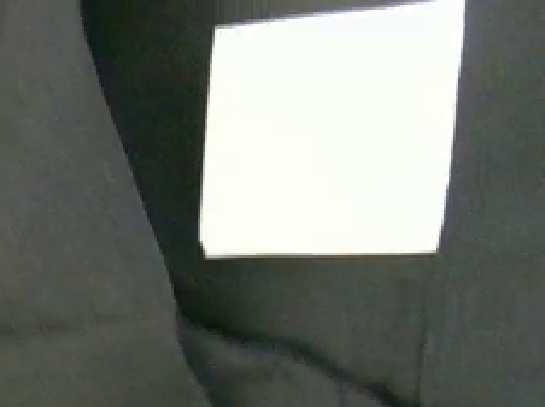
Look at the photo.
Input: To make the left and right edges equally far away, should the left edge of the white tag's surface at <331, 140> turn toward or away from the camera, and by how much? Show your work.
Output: Normal (right, down, forward): x=-0.05, y=-0.06, z=-1.00
Result: 0 degrees
